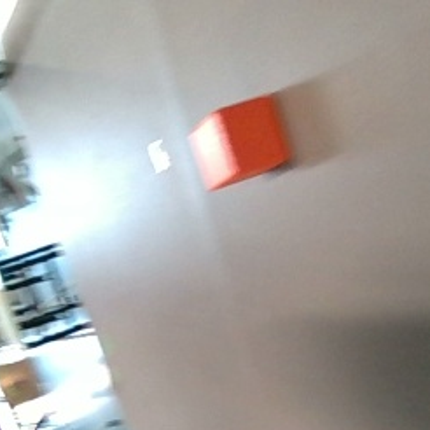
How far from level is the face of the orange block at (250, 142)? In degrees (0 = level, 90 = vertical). 89 deg
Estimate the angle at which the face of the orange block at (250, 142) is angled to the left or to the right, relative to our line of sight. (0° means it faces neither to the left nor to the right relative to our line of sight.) 25 deg right
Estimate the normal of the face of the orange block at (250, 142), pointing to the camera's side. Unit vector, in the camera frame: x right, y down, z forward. [0.37, -0.14, -0.92]
